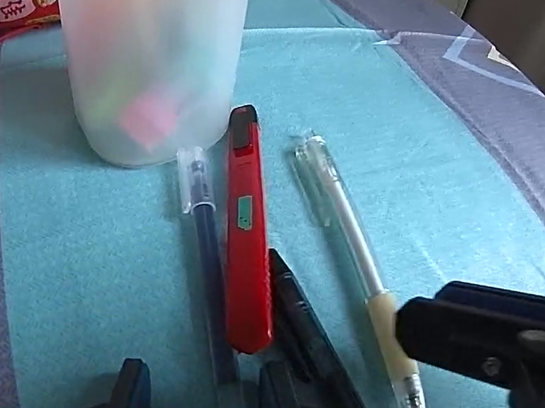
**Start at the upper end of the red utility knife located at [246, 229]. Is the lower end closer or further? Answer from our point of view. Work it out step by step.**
Ends: lower [248, 354]; upper [242, 104]
Axis, upper to lower (right, down, forward): x=0.06, y=0.71, z=-0.70
Result: Closer.

